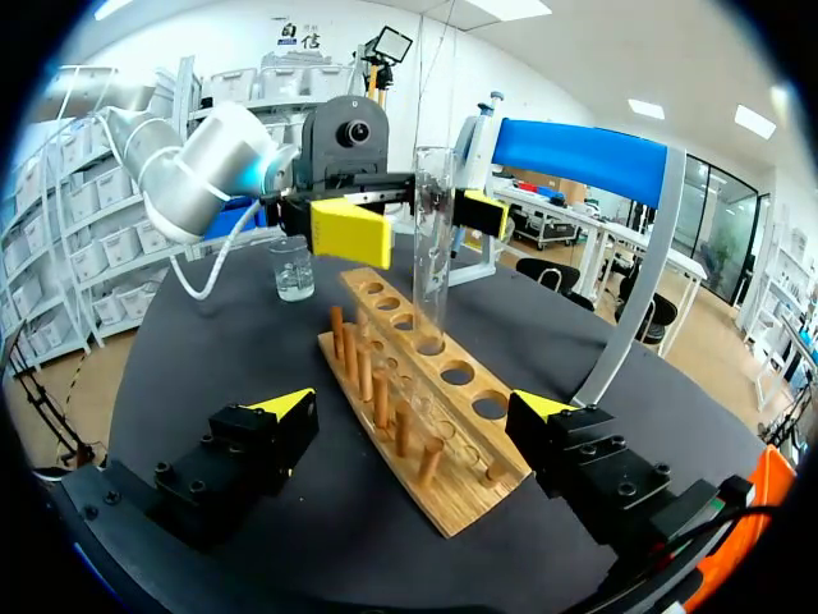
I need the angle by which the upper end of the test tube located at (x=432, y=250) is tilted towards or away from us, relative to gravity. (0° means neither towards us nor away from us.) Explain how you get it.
Ends: upper (x=436, y=147); lower (x=427, y=354)
Axis, lower to upper (right, down, forward): [0.00, -0.84, -0.55]
Up: [0.04, -0.84, -0.54]
Result: 1° towards
